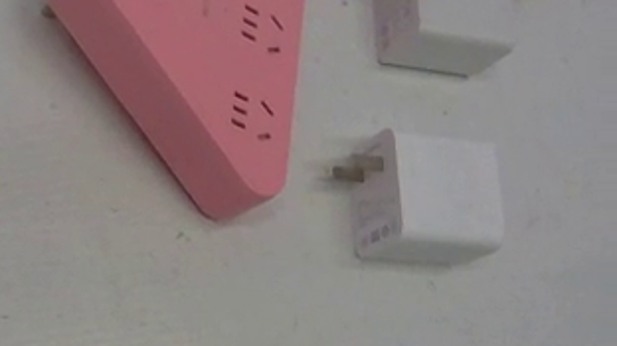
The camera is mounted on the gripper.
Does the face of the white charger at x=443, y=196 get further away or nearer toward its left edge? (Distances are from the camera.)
Nearer

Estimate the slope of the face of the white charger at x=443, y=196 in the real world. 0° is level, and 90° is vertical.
1 deg

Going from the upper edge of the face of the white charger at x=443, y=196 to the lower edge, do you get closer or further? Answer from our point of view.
Closer

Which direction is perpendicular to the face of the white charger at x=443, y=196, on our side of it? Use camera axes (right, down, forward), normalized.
(0.54, -0.37, -0.75)

